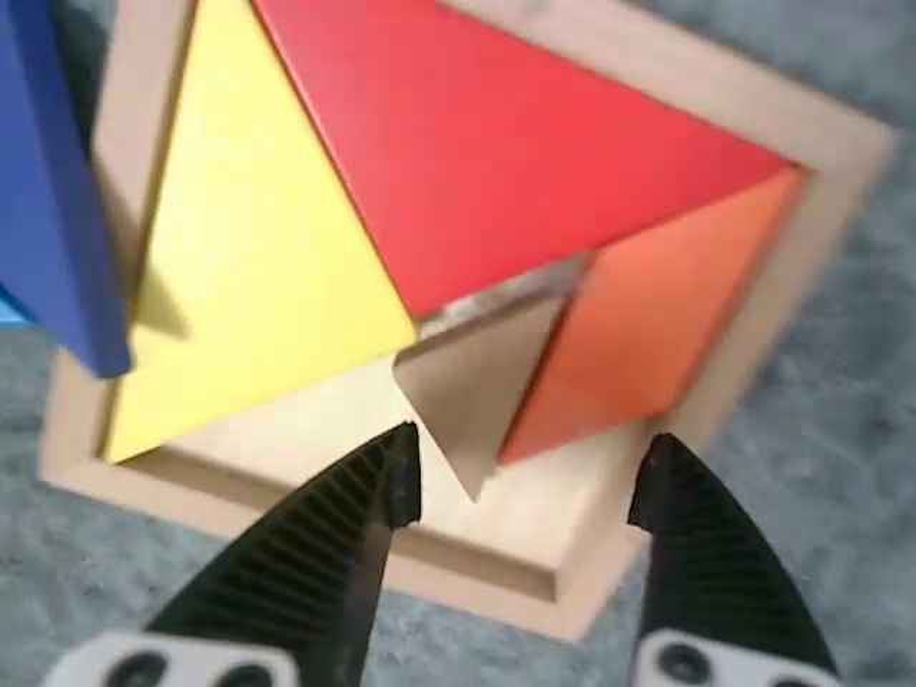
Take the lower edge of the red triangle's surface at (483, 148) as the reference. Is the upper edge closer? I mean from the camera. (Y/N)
Y
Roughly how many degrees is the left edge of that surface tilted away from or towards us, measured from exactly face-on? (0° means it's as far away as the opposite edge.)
0 deg
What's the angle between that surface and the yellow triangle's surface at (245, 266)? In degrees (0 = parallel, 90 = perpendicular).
2 deg
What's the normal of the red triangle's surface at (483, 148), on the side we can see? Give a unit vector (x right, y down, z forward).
(-0.03, 0.46, -0.89)
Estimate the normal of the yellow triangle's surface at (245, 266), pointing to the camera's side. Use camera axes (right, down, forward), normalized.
(-0.04, 0.43, -0.90)
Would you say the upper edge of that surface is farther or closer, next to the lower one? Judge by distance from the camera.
closer
